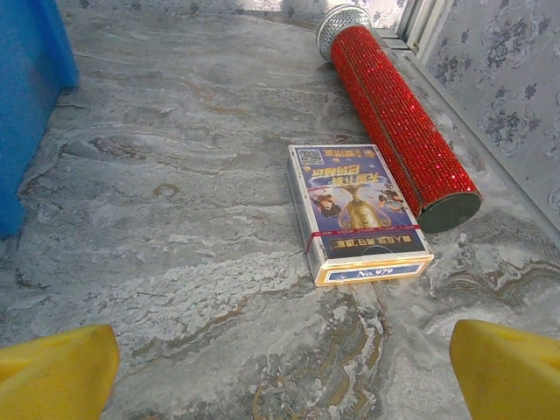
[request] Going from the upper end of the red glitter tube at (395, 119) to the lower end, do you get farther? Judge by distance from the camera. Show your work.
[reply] Ends: lower (458, 225); upper (330, 11)
Axis, upper to lower (right, down, forward): (0.17, 0.79, -0.59)
Result: No
